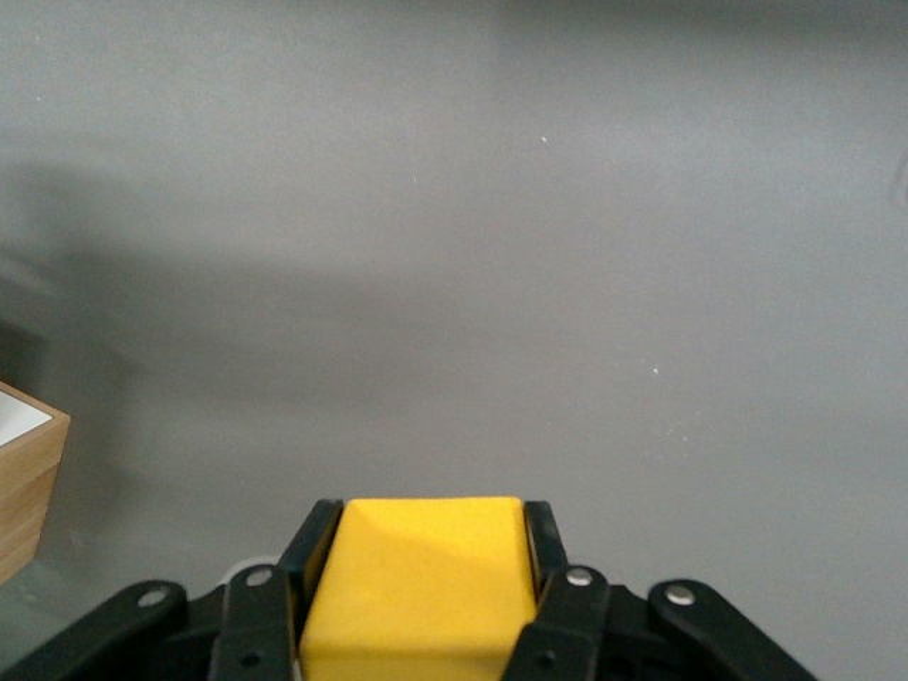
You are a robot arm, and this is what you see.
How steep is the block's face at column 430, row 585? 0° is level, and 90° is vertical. 88 degrees
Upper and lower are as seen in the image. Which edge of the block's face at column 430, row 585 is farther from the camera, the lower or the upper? upper
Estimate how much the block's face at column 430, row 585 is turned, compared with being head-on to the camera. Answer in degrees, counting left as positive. 5
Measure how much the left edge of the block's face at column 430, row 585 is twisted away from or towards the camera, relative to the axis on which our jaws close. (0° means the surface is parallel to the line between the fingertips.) 1 degree away
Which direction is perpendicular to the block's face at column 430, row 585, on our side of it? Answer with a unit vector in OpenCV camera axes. x=-0.03, y=-0.93, z=-0.36
